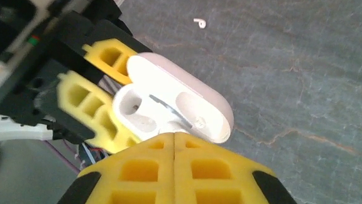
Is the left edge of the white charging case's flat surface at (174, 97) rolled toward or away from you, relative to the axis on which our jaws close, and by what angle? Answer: 36 degrees away
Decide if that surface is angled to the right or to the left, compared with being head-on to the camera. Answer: left
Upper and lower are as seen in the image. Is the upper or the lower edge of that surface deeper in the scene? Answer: lower
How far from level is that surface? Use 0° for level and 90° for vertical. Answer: 39 degrees
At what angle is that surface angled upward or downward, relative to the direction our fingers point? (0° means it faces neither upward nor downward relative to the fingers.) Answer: 3 degrees up
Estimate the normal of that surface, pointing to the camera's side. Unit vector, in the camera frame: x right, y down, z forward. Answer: x=-0.57, y=0.46, z=-0.68
